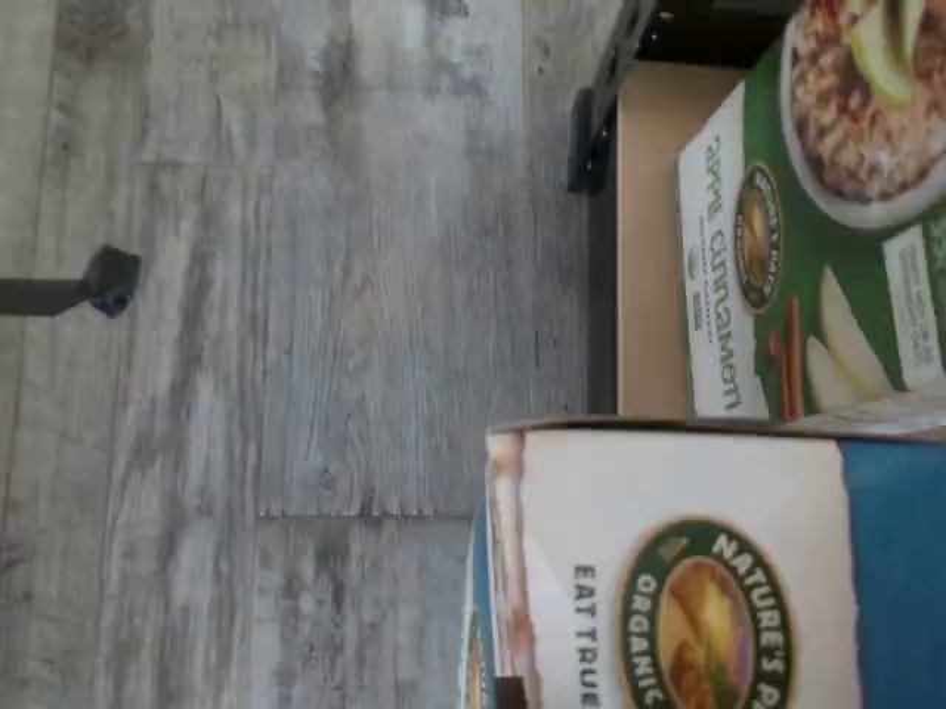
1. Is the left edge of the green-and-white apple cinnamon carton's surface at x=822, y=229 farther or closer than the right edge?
Farther
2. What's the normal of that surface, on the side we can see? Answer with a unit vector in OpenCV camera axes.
x=-0.99, y=0.02, z=-0.11
